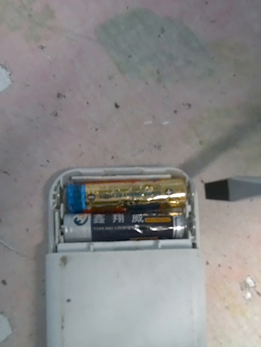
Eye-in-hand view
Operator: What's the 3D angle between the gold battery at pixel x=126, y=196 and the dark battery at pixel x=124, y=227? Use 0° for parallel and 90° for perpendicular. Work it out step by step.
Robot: Ends: right x=187, y=195; left x=65, y=199
Axis, left to right (right, down, forward): (1.00, -0.02, 0.06)
Other ends: right x=186, y=226; left x=63, y=227
Other axis, left to right: (1.00, 0.00, 0.06)
Result: 2°
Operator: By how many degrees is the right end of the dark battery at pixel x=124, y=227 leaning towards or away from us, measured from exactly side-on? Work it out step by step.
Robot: Ends: right x=186, y=226; left x=63, y=227
Axis, left to right (right, down, forward): (1.00, 0.00, 0.06)
Result: 2° away from us
